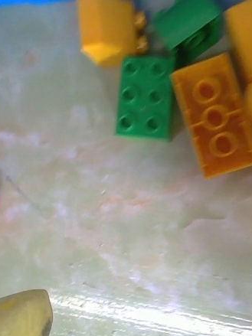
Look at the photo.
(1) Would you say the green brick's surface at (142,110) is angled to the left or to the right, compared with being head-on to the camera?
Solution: left
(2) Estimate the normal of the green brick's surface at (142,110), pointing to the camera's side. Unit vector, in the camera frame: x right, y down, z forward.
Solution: x=-0.30, y=-0.05, z=-0.95
